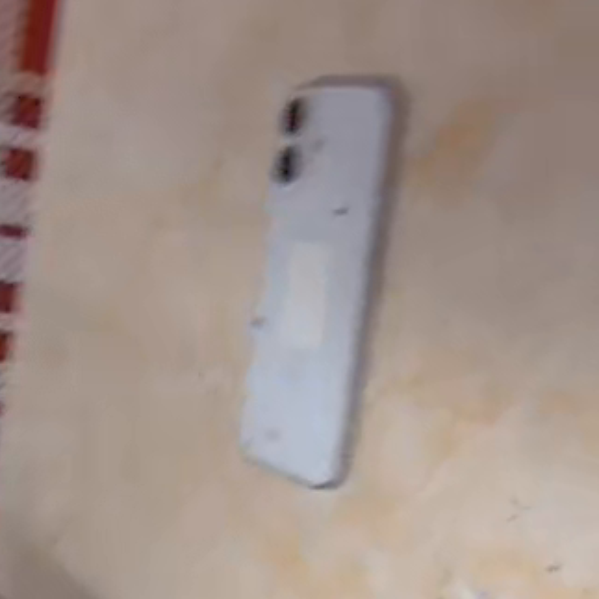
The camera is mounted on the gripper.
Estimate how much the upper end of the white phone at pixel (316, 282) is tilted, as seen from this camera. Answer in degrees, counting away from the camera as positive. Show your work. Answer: Ends: upper (347, 74); lower (286, 482)
Axis, lower to upper (right, down, forward): x=0.16, y=-0.99, z=-0.06
Result: -3
